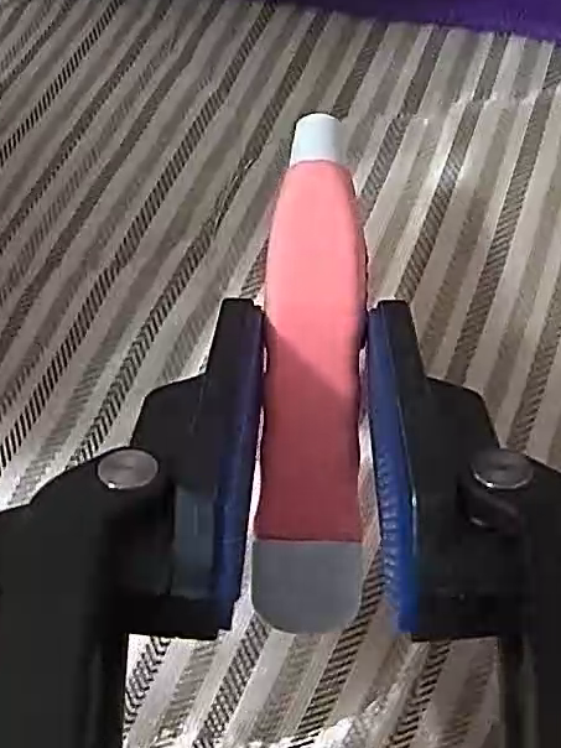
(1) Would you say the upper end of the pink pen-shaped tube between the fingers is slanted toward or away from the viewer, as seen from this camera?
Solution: Away
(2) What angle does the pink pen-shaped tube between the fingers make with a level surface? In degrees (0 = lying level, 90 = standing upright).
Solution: 2 degrees
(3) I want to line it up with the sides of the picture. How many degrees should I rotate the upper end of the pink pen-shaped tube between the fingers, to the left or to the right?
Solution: Turn it 2 degrees left
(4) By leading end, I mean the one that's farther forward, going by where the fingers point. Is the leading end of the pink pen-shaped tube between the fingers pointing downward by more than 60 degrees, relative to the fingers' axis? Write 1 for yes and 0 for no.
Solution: 0
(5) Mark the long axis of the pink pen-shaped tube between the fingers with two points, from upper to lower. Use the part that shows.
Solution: 321,114 and 304,632
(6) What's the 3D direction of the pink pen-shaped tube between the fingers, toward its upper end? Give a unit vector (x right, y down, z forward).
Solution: x=0.05, y=-0.96, z=0.28
